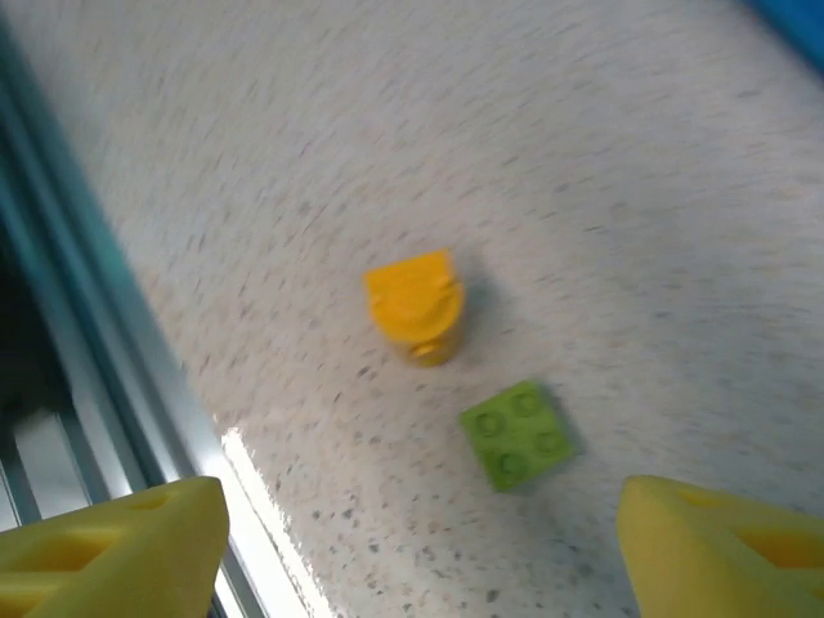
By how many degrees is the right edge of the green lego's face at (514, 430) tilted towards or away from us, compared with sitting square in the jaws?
towards by 3 deg

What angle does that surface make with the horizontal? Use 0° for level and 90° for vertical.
2 deg

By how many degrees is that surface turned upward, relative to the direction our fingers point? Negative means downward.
43

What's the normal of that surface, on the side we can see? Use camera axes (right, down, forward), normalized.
[-0.07, -0.30, -0.95]

